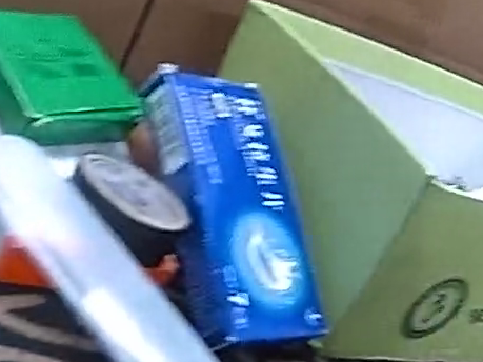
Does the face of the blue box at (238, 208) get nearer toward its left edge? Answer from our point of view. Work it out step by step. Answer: Normal (right, down, forward): [0.63, -0.44, -0.64]
Result: Yes.
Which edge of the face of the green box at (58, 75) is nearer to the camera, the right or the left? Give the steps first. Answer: Normal (right, down, forward): [0.59, -0.63, -0.50]
Result: Left.
